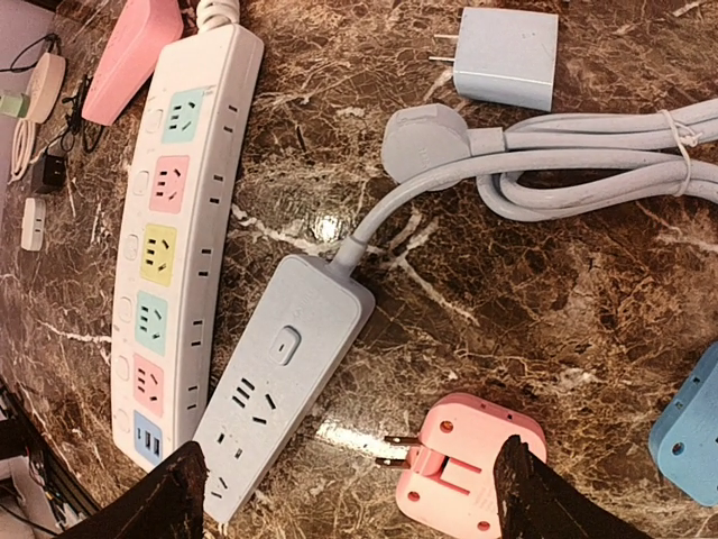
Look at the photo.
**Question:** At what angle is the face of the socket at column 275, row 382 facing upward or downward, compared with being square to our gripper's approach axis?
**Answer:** Upward by 23°

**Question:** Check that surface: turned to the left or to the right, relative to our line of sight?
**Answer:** To the left

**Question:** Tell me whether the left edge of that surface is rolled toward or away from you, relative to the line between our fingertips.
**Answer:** Away from me

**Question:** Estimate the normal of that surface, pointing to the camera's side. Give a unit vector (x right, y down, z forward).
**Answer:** x=-0.31, y=0.05, z=-0.95

